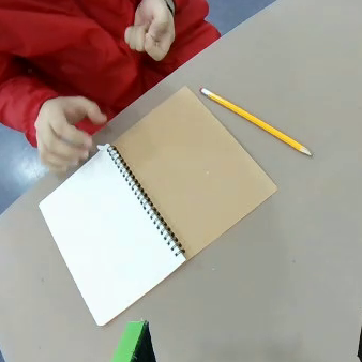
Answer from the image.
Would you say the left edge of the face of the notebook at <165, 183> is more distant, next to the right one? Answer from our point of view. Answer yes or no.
Yes.
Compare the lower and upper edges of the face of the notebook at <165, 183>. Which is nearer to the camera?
Lower.
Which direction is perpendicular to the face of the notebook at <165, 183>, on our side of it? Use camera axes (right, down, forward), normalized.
(-0.34, -0.35, -0.87)
